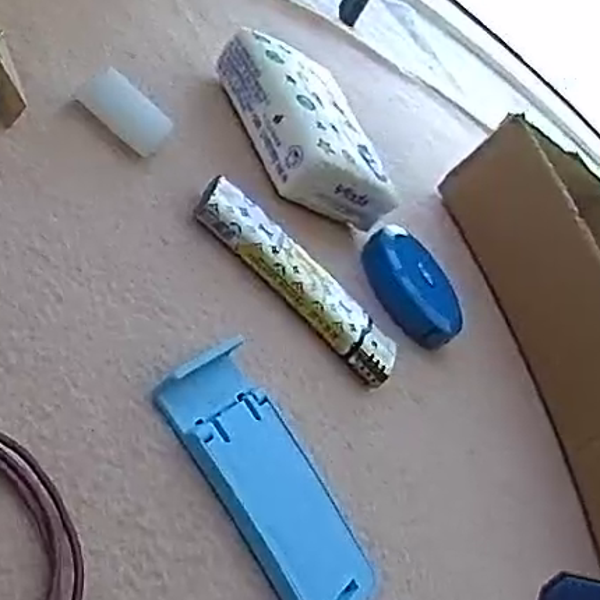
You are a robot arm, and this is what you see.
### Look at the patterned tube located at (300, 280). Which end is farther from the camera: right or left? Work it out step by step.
Ends: left (205, 191); right (389, 374)
Axis, right to left (right, down, forward): [-0.71, -0.67, -0.23]
Result: Right.

